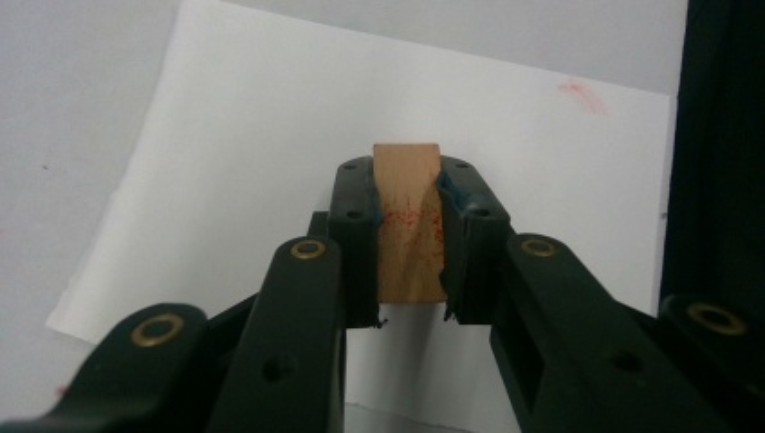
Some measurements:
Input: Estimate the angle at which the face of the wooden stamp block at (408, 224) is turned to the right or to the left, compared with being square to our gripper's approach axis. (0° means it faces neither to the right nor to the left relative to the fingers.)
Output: 0°
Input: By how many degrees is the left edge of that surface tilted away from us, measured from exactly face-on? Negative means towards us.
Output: -3
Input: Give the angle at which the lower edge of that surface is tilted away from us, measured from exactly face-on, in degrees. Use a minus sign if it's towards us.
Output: -6
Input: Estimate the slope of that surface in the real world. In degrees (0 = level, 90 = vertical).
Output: 1°
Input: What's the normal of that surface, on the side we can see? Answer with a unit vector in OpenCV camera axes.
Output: [-0.01, -0.13, -0.99]
